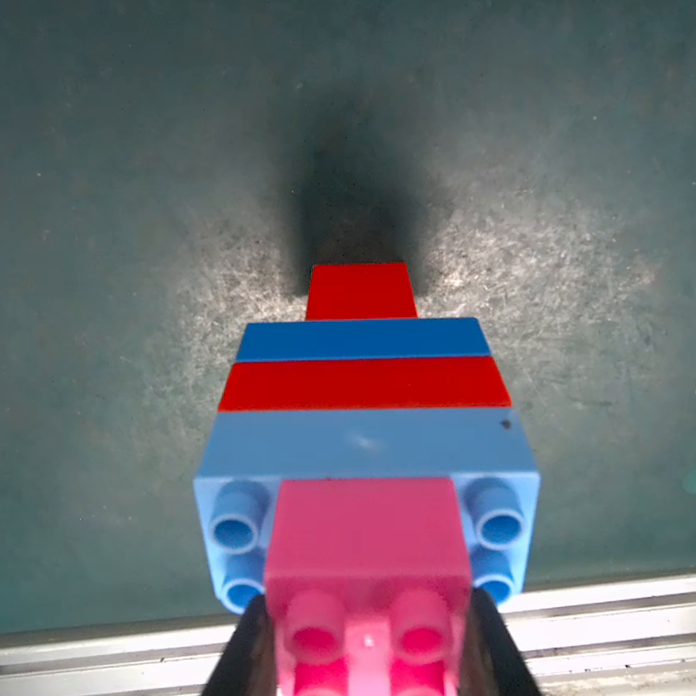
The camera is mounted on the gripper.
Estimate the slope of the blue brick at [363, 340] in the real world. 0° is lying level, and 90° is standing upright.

4°.

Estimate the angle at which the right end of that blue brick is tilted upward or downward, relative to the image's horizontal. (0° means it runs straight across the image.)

1° up.

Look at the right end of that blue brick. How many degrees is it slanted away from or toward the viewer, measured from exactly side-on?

4° away.

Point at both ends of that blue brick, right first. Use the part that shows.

[489, 337] and [236, 342]

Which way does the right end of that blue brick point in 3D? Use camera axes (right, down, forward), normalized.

[1.00, -0.02, 0.04]

